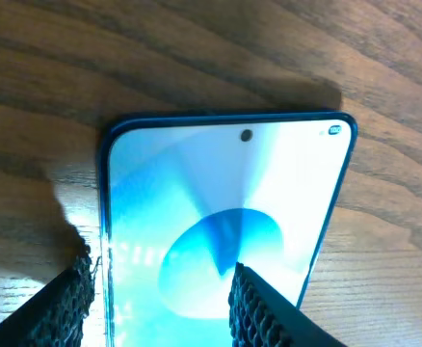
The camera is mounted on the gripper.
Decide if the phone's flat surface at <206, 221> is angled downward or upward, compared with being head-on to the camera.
Downward
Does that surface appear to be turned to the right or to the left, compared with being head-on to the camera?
To the right
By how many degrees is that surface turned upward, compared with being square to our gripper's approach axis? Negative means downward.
0
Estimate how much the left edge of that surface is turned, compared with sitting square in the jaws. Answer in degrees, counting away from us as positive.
-14
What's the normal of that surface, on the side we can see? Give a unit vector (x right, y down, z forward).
(0.38, 0.43, -0.82)
